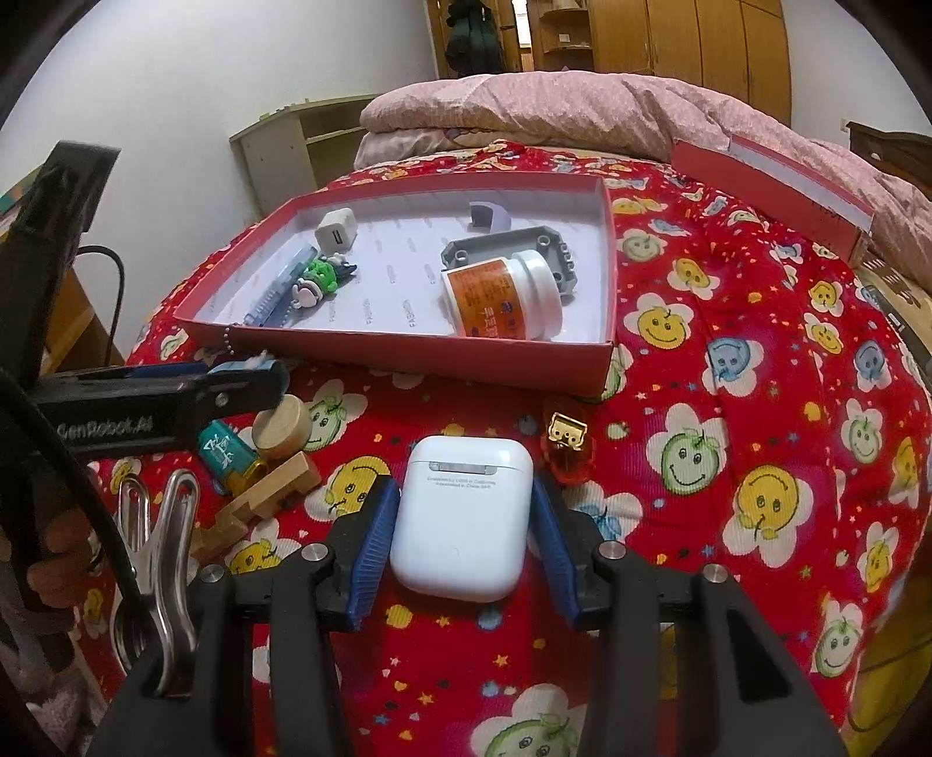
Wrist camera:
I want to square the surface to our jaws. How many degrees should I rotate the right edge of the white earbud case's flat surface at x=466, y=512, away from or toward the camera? turn it 7 degrees away from the camera
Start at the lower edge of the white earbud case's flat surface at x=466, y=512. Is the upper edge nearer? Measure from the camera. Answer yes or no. no
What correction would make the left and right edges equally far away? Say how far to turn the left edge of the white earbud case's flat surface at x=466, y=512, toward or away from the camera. turn it 7 degrees toward the camera
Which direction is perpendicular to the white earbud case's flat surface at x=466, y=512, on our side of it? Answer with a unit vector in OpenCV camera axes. [-0.12, -0.55, -0.82]
